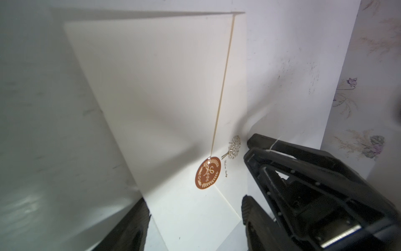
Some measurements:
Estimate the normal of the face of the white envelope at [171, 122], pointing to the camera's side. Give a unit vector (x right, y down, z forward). x=0.59, y=0.30, z=-0.75
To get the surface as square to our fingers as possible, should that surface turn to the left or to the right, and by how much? Turn it left by 35 degrees.
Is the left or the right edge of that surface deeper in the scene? Right.
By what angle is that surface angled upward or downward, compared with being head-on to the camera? Down by 19 degrees.
